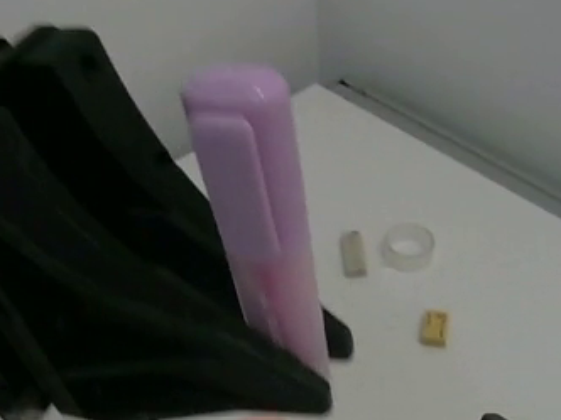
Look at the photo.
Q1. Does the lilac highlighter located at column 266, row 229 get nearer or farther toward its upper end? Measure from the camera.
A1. Nearer.

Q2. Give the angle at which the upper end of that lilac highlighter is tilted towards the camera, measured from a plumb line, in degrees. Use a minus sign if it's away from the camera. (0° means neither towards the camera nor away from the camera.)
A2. -5

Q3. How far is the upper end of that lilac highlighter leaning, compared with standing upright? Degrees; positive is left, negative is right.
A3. 4

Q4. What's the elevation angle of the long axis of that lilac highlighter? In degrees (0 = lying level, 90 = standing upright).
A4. 83 degrees.

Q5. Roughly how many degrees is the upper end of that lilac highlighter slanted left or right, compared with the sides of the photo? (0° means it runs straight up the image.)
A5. 14 degrees left.

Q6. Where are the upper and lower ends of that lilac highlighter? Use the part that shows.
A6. column 225, row 64 and column 304, row 382

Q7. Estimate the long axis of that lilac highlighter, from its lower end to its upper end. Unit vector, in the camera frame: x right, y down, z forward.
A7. x=-0.18, y=-0.79, z=-0.58

